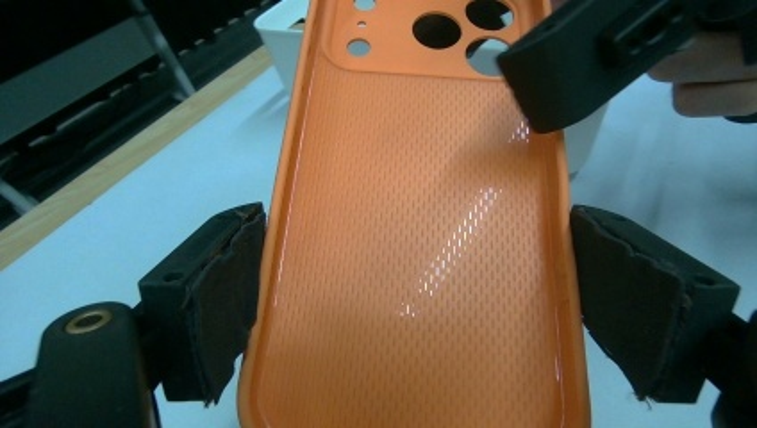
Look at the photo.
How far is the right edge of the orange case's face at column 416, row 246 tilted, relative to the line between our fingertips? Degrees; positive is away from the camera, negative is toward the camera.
0
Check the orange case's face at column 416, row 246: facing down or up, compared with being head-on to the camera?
Up.
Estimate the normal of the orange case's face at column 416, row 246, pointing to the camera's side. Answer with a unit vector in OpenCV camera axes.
[-0.01, -0.33, -0.95]
